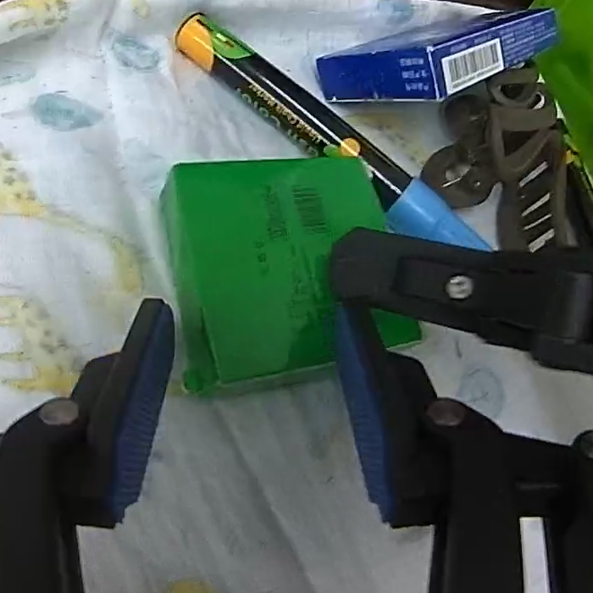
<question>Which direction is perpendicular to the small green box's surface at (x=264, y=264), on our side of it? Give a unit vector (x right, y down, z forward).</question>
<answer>[0.30, -0.35, -0.89]</answer>
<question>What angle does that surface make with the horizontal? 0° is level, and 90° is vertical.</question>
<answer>3 degrees.</answer>
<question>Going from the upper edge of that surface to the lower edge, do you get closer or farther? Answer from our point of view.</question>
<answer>Closer.</answer>
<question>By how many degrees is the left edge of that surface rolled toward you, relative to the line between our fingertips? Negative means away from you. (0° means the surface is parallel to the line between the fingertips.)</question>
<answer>13</answer>
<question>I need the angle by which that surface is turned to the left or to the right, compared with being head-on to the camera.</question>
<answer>Right by 16 degrees.</answer>
